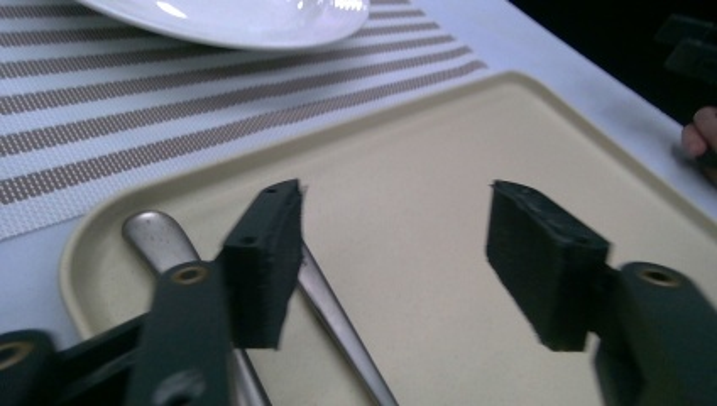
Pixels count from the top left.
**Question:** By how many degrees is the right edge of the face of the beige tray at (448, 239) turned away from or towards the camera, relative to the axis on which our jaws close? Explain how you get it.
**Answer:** Normal (right, down, forward): (0.34, -0.59, -0.73)
Line between the fingertips: (1.00, 0.00, 0.00)
Result: 20° away from the camera

